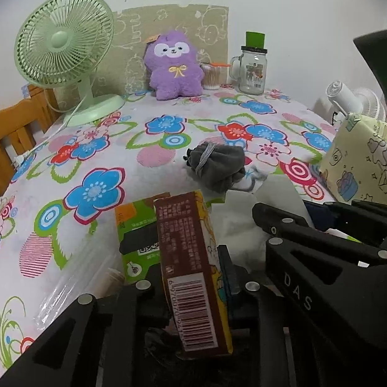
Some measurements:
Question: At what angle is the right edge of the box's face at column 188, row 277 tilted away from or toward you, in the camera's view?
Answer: 10° toward

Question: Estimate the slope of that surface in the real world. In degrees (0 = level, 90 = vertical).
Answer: 14°

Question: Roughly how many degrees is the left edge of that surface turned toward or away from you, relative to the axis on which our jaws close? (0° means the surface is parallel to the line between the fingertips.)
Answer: 9° away

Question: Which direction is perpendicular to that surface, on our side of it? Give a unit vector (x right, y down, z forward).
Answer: (-0.15, -0.53, -0.83)

